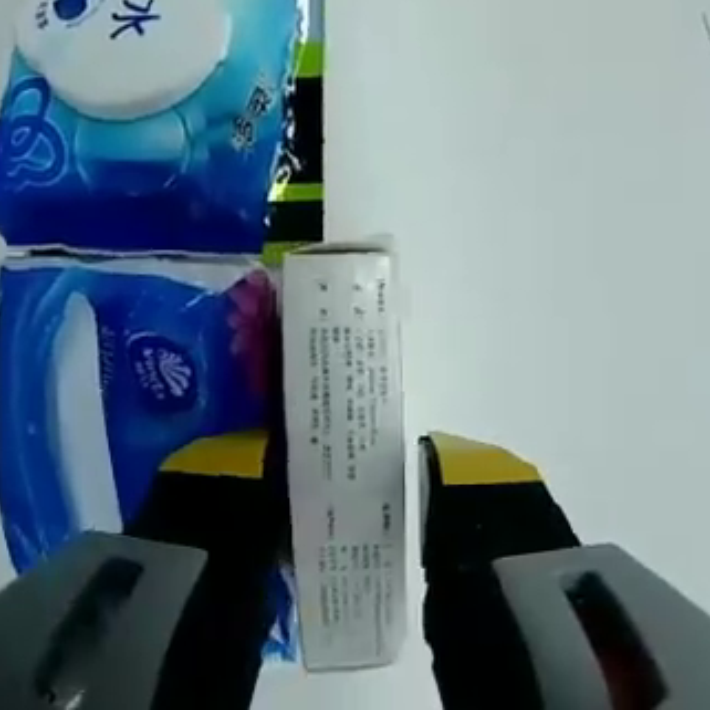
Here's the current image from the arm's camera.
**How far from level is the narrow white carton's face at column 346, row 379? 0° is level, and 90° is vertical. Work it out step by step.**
Normal (right, down, forward): x=0.11, y=0.01, z=-0.99
Up: x=0.09, y=0.05, z=-1.00
Result: 3°

